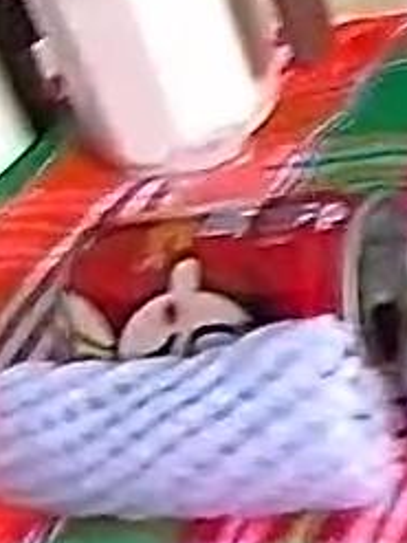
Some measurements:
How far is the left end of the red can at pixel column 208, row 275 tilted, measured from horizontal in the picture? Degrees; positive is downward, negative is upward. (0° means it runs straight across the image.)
10
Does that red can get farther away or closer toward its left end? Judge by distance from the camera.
farther away
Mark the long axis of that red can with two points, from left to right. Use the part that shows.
column 51, row 305 and column 367, row 247
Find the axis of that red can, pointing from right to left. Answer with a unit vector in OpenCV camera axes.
x=-0.84, y=0.14, z=0.53
